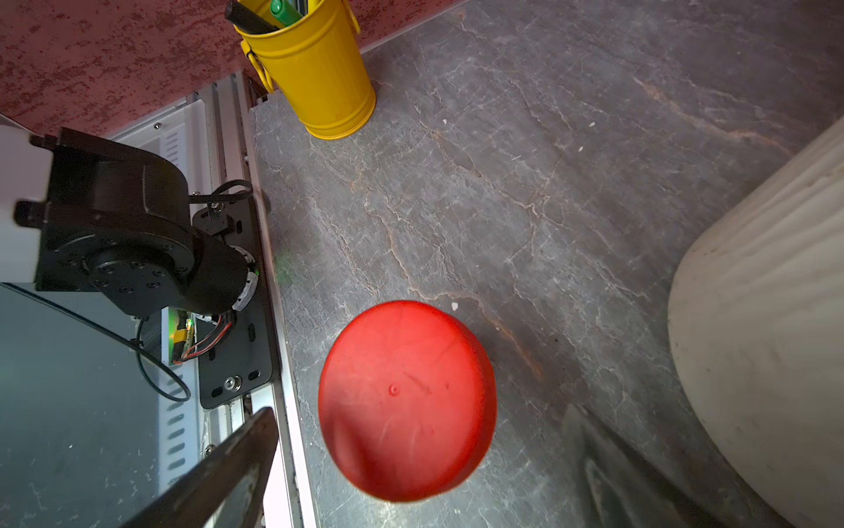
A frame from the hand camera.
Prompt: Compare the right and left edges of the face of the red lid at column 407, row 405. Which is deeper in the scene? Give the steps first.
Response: Normal (right, down, forward): x=-0.19, y=-0.35, z=-0.92
Result: left

